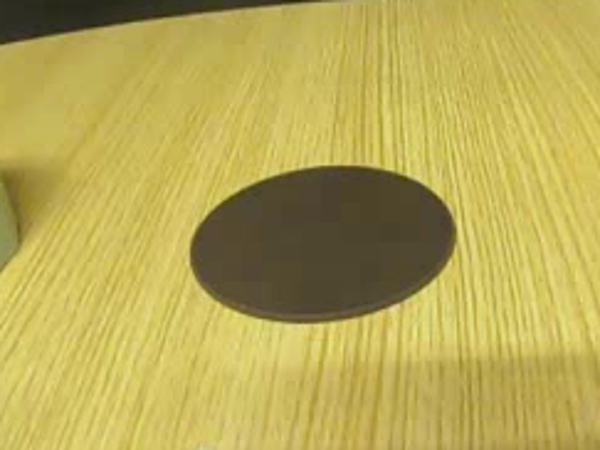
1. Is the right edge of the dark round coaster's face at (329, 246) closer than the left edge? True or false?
True.
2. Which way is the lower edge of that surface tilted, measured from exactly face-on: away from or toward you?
Toward.
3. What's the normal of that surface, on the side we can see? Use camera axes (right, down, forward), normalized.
(-0.13, -0.79, -0.60)
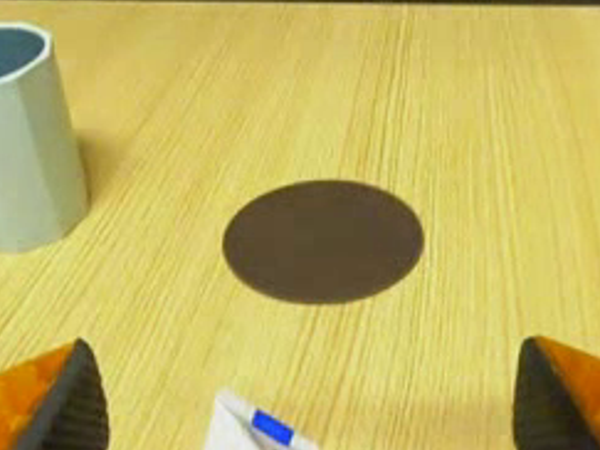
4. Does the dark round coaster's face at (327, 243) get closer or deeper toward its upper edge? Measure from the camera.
Deeper.
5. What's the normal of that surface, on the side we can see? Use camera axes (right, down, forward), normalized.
(-0.08, -0.72, -0.69)
